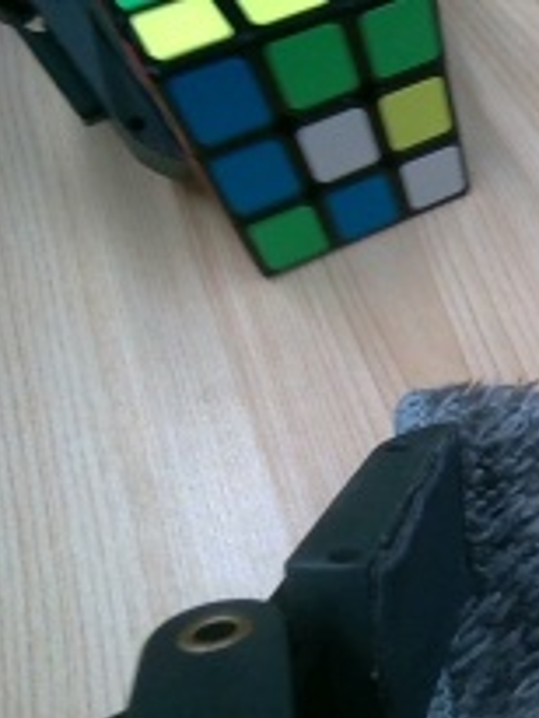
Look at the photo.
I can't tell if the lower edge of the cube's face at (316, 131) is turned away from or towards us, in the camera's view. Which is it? Away from us
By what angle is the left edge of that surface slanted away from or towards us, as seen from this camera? 19° towards us
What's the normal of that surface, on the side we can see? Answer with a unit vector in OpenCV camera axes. [0.27, 0.65, -0.71]
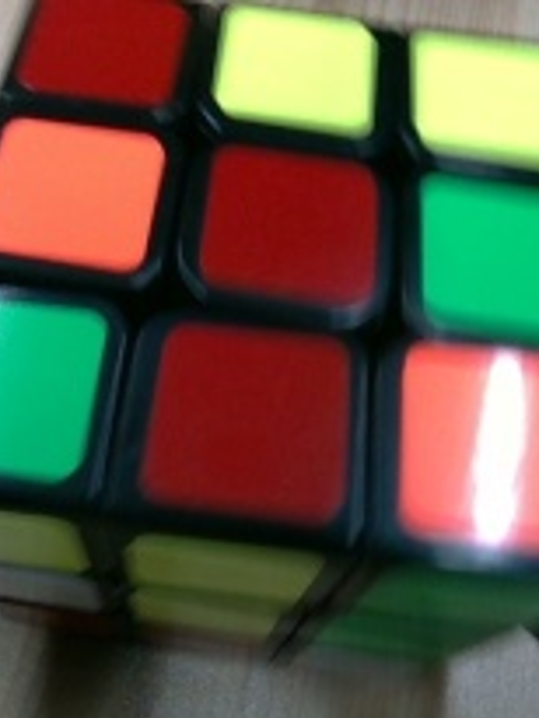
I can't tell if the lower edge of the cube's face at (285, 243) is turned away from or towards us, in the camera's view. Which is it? Towards us
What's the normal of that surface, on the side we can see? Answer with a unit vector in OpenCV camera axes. [0.07, -0.41, -0.91]
